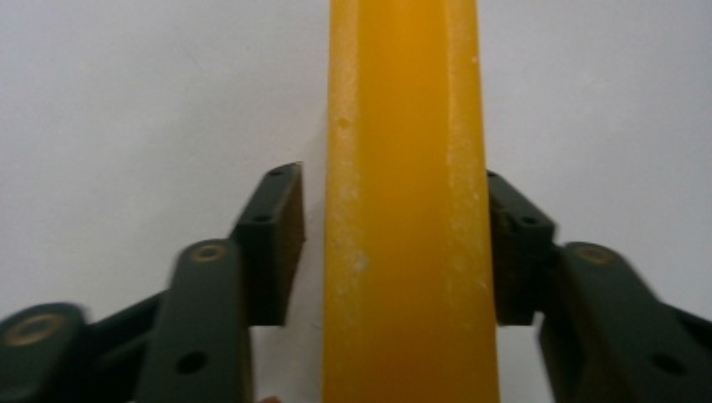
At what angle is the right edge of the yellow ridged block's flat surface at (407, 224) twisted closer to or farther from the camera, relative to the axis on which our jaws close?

0°

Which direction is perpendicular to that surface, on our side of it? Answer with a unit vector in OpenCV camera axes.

x=0.00, y=-0.18, z=-0.98

